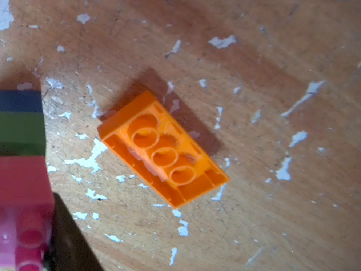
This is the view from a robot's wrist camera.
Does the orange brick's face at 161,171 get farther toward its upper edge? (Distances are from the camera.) Nope.
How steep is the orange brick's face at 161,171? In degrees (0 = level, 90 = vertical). 1 degree.
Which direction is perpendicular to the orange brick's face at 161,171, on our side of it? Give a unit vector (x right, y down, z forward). (0.40, 0.60, -0.69)
